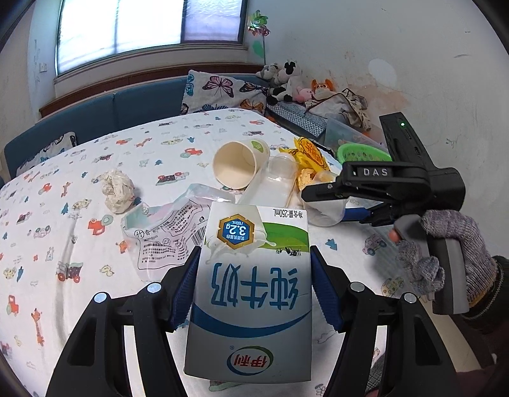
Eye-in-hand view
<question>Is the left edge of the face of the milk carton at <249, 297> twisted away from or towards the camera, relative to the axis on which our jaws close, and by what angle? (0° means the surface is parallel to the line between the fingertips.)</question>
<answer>3 deg towards the camera</answer>
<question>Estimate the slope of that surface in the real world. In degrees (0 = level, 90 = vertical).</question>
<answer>9 deg</answer>
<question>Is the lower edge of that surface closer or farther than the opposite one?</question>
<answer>closer</answer>
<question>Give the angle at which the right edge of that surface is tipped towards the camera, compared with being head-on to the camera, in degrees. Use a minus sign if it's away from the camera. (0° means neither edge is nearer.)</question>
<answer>-2</answer>
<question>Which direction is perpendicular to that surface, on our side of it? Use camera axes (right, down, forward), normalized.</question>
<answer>[0.06, -0.64, -0.77]</answer>
